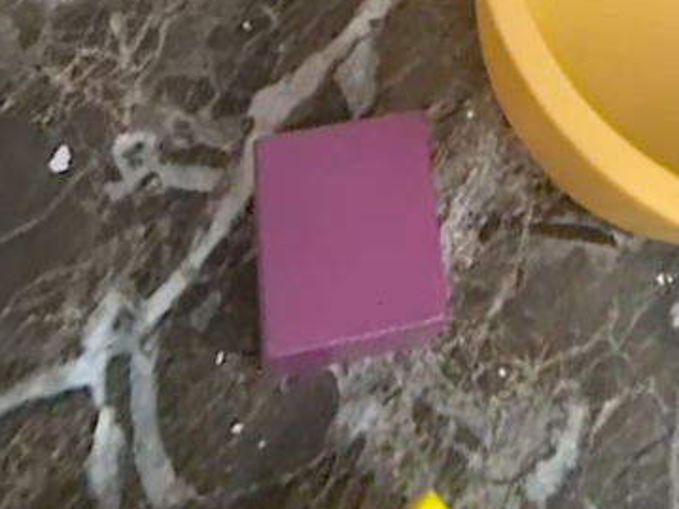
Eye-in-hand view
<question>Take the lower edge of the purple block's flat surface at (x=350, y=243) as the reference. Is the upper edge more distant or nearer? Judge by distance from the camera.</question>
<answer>more distant</answer>
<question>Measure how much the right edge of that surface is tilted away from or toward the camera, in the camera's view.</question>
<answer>2° away</answer>
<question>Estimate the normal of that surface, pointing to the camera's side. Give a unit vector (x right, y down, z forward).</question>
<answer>[0.03, -0.14, -0.99]</answer>
